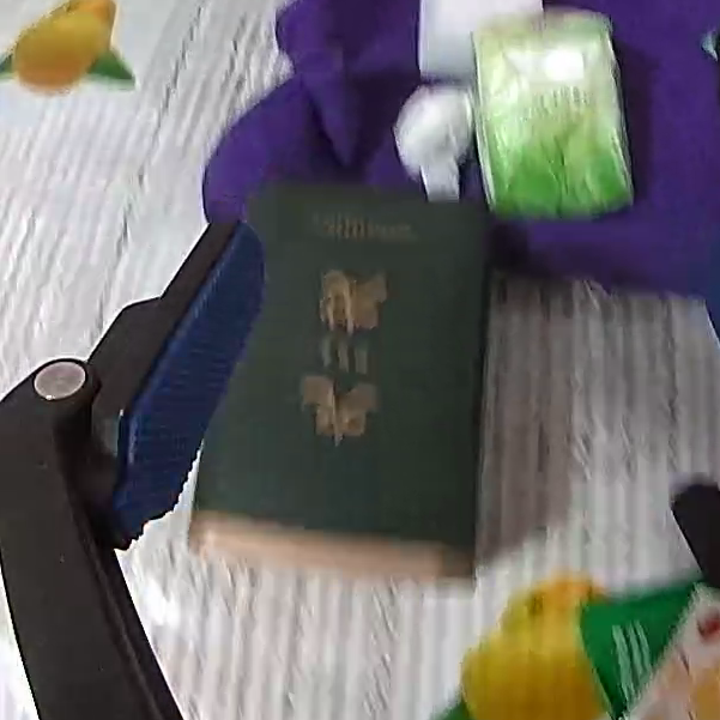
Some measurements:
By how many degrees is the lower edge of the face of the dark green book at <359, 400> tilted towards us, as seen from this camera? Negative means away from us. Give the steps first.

Normal (right, down, forward): (-0.09, -0.26, -0.96)
Result: 12

